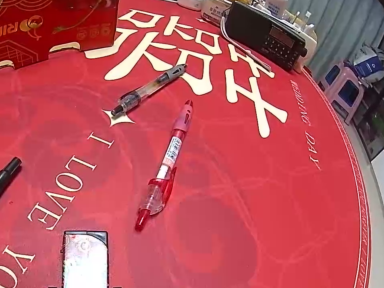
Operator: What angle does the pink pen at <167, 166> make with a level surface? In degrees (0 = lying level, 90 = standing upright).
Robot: 3 degrees
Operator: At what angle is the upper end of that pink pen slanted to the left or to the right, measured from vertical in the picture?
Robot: right by 20 degrees
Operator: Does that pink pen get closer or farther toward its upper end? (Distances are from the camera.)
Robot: farther
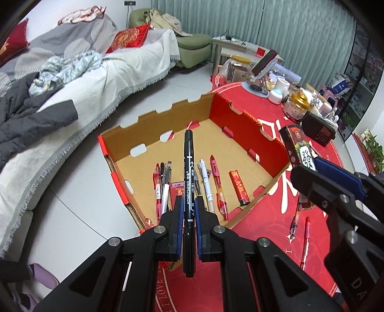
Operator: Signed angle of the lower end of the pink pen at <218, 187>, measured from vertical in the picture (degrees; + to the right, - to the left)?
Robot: 12
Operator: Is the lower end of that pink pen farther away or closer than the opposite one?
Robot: closer
